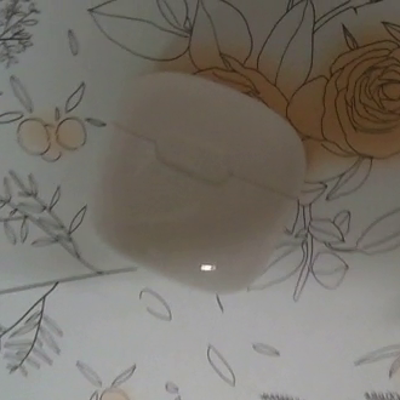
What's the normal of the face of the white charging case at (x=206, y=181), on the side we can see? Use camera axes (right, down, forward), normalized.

x=-0.24, y=0.06, z=-0.97

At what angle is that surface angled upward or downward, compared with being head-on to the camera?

down by 1°

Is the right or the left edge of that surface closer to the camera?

right

